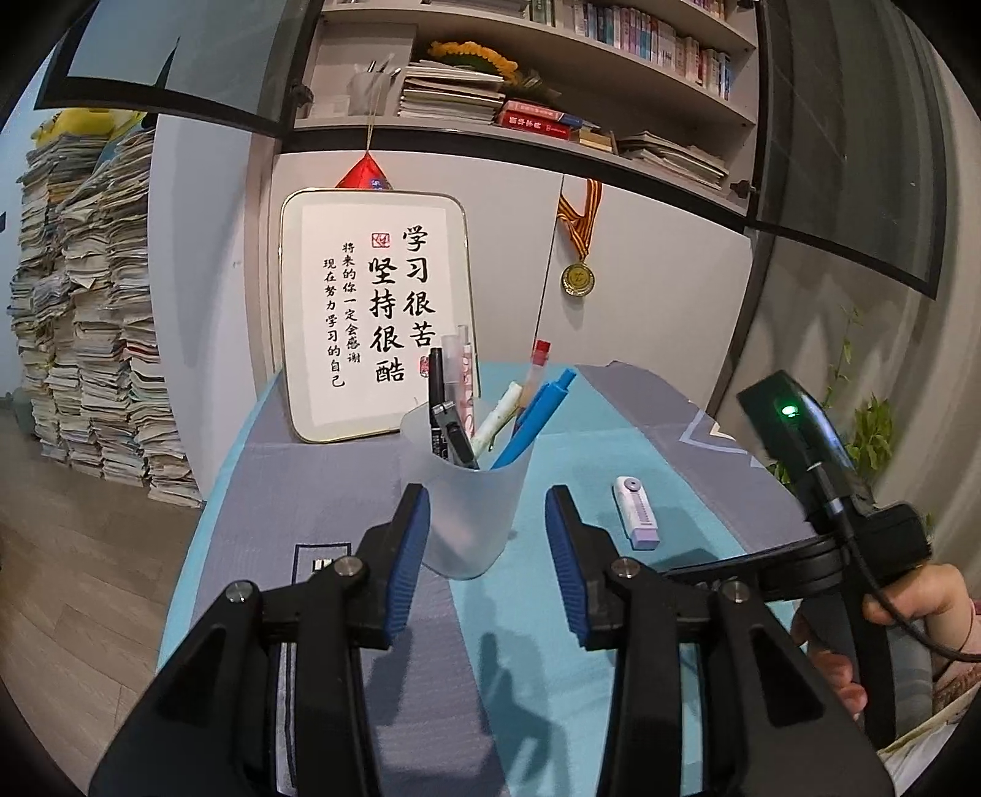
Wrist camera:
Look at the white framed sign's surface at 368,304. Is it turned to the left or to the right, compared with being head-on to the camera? Right.
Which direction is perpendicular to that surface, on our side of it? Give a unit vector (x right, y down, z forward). x=0.50, y=0.05, z=-0.87
